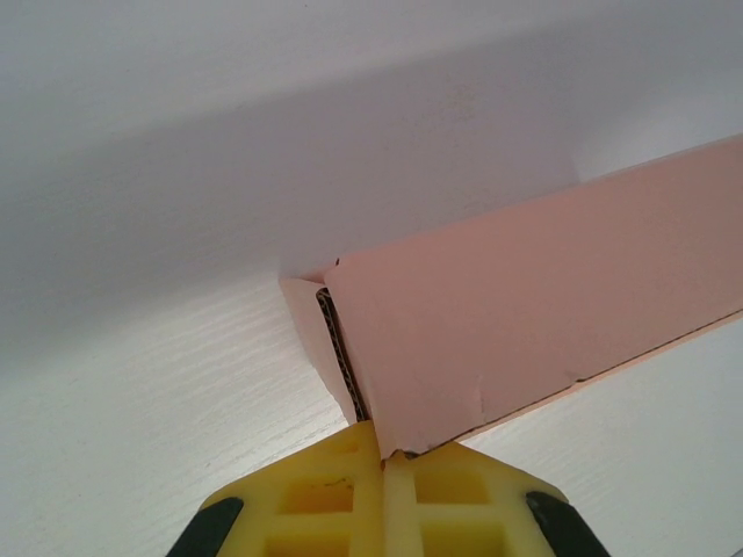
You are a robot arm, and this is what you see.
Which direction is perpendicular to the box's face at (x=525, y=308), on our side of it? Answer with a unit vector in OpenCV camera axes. (0.21, -0.42, -0.89)
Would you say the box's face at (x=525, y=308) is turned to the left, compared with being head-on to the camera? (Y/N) N
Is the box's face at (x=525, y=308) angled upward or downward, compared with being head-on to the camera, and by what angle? Up by 24°.
